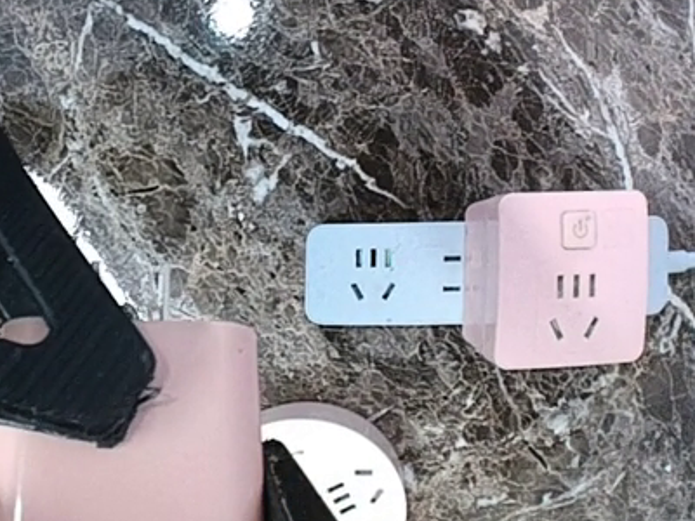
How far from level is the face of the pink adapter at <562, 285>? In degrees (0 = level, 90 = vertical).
0 degrees
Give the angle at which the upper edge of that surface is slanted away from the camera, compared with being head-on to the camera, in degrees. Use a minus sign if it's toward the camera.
-5
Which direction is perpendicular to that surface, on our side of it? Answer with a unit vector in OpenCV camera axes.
[0.00, 0.03, -1.00]
